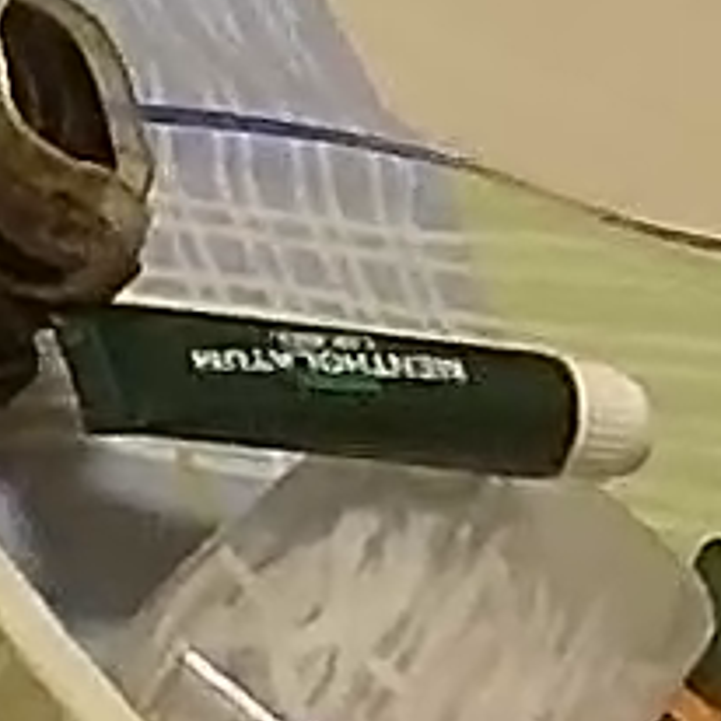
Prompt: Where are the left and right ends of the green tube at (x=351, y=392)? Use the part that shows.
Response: (x=48, y=359) and (x=650, y=431)

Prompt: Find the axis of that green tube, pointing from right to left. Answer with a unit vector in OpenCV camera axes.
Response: x=-0.90, y=-0.09, z=-0.43

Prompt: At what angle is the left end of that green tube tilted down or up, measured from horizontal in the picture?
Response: 7 degrees up

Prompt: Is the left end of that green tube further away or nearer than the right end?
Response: nearer

